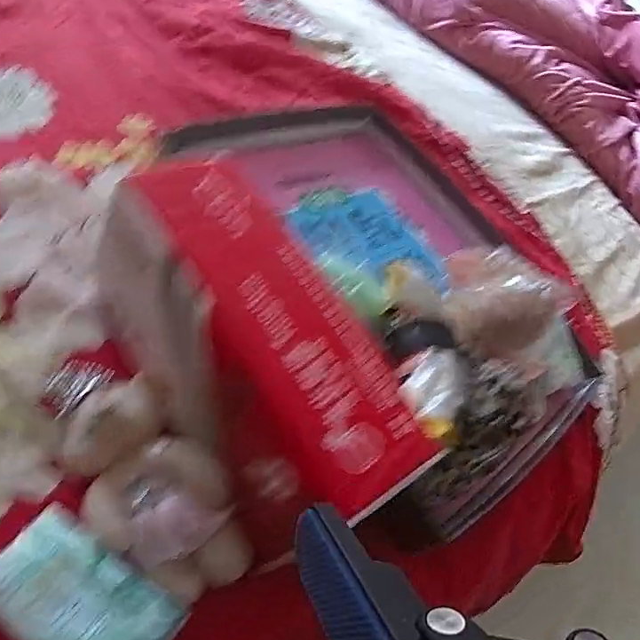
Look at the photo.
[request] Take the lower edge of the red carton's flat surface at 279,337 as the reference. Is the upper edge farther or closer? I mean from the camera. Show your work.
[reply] Normal (right, down, forward): (0.45, -0.56, -0.70)
Result: farther
